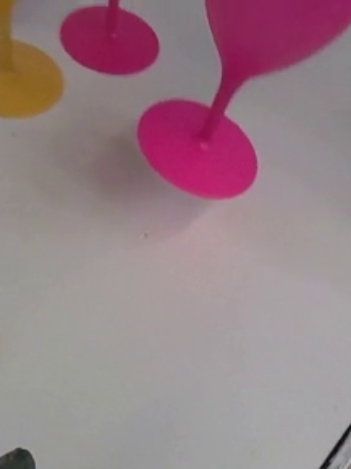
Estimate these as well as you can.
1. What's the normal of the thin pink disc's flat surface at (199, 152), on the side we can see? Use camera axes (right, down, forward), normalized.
(0.30, -0.59, -0.75)
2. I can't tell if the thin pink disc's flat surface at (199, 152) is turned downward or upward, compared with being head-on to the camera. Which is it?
up
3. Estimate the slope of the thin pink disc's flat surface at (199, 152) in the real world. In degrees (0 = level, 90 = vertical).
8°
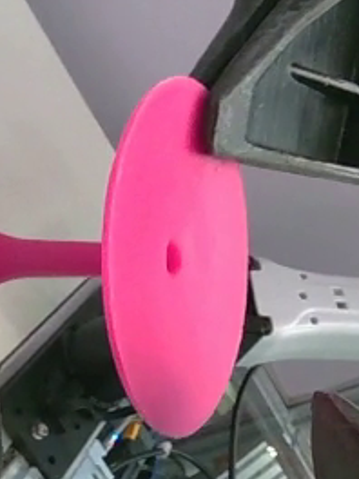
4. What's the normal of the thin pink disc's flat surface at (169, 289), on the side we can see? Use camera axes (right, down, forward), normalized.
(0.92, -0.03, -0.40)
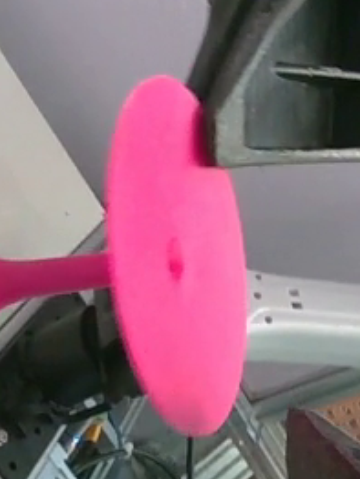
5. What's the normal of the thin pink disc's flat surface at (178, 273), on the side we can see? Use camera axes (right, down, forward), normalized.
(0.92, -0.17, -0.36)
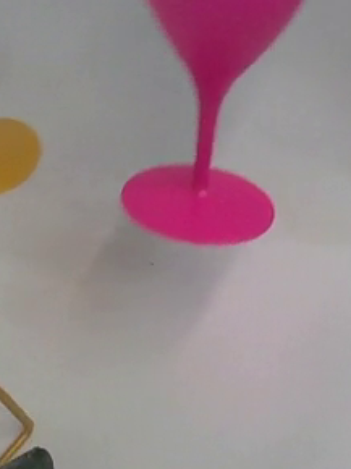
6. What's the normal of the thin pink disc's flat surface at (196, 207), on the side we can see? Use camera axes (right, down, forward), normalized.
(0.05, -0.79, -0.61)
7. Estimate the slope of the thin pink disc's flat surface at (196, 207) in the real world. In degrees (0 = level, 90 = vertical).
17°
